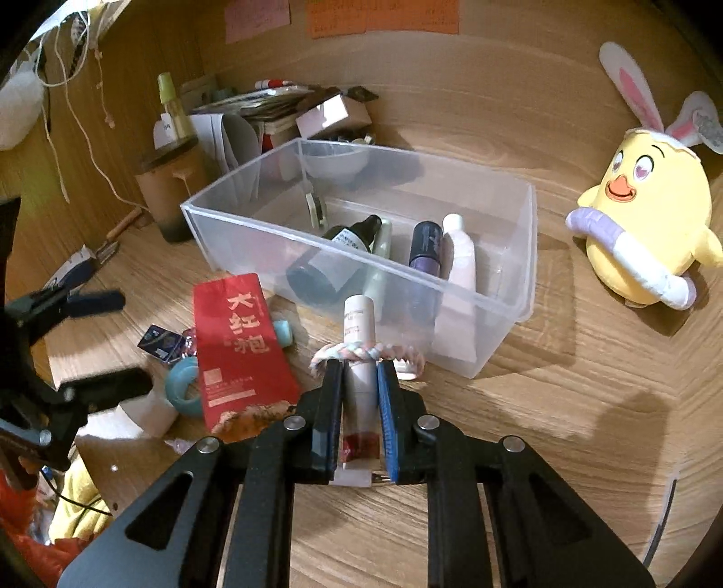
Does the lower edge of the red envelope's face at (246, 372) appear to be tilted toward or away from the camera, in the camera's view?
Toward
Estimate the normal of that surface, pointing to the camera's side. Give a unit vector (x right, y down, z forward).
(0.12, -0.84, -0.53)
